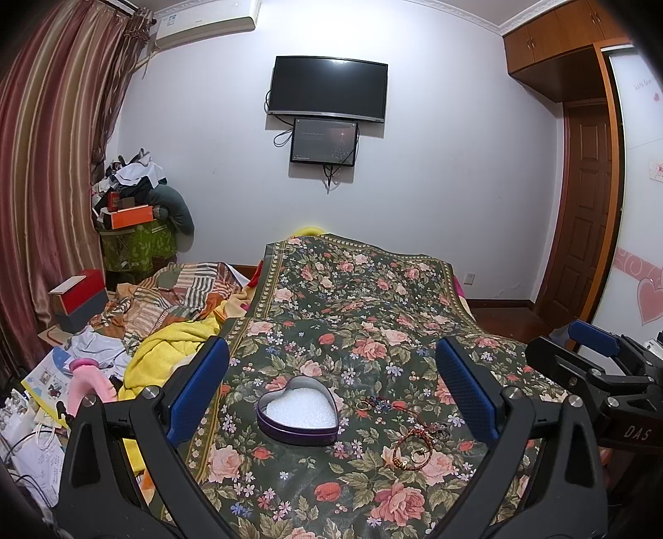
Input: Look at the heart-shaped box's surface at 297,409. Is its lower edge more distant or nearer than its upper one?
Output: nearer
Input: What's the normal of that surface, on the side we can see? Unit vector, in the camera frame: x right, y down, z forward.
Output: [0.14, -0.95, -0.29]
